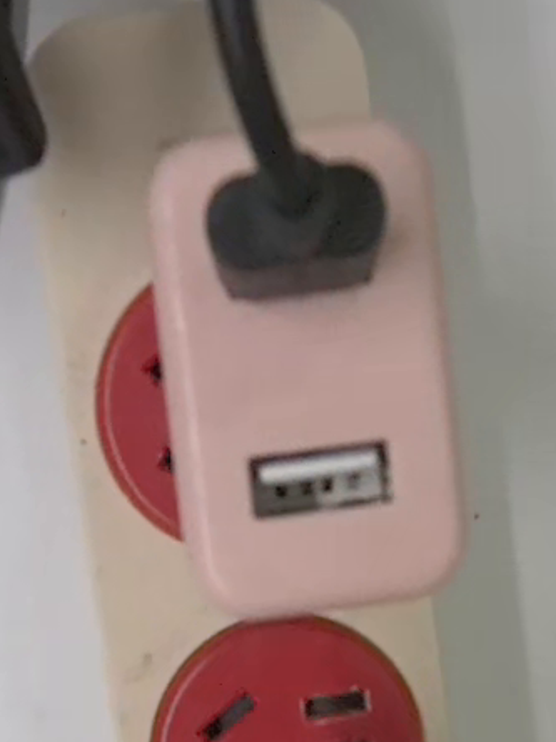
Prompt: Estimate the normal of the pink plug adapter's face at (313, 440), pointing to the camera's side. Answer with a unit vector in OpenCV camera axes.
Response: (0.03, 0.03, -1.00)

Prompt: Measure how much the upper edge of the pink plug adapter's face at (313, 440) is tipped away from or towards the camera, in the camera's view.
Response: 5 degrees towards

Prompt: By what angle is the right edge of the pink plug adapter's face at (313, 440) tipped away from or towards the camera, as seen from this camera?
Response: 4 degrees away

